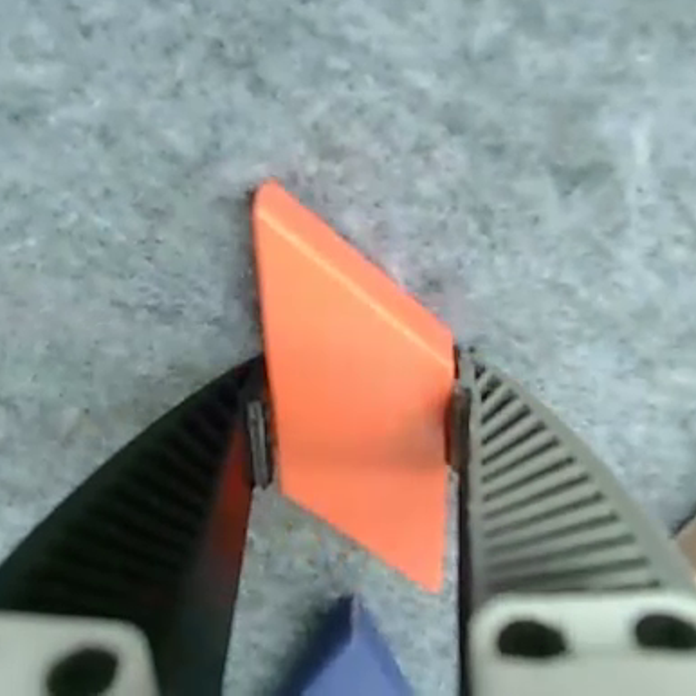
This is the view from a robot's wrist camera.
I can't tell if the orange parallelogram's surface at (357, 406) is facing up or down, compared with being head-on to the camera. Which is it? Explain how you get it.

Normal (right, down, forward): x=-0.09, y=0.65, z=-0.76
Result: Down.

